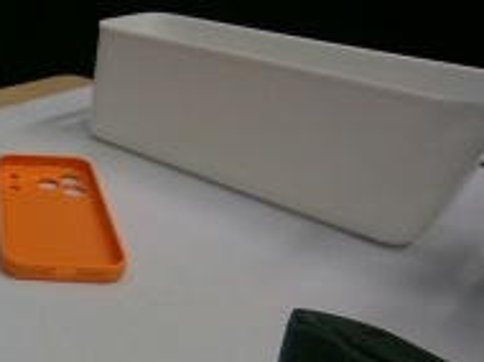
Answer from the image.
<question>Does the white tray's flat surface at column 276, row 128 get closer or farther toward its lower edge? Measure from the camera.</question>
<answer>farther</answer>
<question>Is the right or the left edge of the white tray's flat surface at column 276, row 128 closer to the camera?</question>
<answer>the right edge</answer>
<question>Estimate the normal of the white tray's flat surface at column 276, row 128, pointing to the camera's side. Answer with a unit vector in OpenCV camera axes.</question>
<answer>[-0.42, 0.27, -0.87]</answer>
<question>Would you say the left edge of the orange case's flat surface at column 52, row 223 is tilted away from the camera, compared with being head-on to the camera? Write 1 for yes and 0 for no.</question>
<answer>0</answer>
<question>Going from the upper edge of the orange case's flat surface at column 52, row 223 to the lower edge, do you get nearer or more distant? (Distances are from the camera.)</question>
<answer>nearer</answer>
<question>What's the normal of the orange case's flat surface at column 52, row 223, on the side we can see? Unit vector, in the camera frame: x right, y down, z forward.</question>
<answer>[0.28, -0.89, -0.37]</answer>
